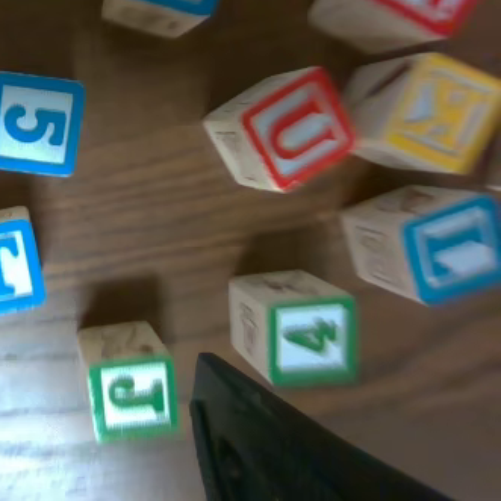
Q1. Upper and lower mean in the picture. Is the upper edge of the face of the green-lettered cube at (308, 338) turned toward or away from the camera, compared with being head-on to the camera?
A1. Toward.

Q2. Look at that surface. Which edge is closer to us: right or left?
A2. Left.

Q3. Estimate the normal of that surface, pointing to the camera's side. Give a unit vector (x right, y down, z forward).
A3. [0.40, 0.20, -0.89]

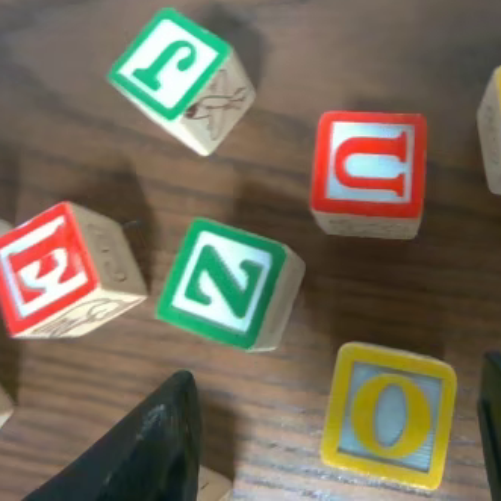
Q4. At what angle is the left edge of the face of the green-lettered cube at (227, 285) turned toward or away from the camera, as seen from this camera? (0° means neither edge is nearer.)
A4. 18° away.

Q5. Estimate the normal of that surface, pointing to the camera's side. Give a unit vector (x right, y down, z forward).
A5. [-0.26, -0.18, -0.95]

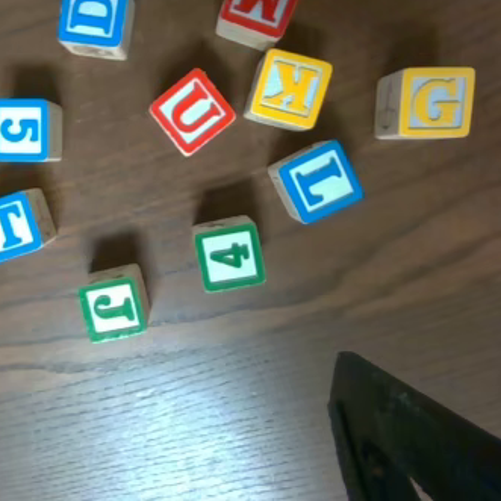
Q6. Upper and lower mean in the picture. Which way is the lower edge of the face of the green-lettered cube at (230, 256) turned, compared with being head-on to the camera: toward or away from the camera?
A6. Away.

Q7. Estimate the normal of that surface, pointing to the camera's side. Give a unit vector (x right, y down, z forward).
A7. [0.11, 0.17, -0.98]

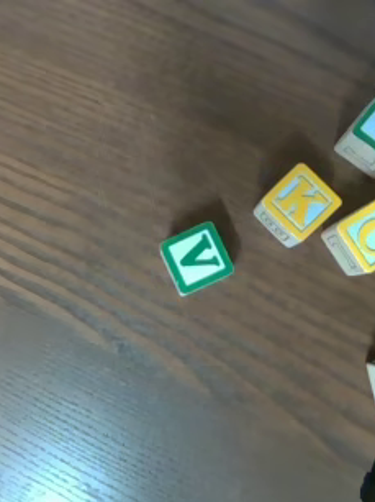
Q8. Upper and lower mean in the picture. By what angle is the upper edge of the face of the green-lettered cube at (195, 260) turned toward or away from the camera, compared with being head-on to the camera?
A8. 4° away.

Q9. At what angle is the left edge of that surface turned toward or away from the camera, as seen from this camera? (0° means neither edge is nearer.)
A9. 2° toward.

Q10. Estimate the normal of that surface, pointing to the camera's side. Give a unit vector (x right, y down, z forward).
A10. [0.03, -0.09, -1.00]

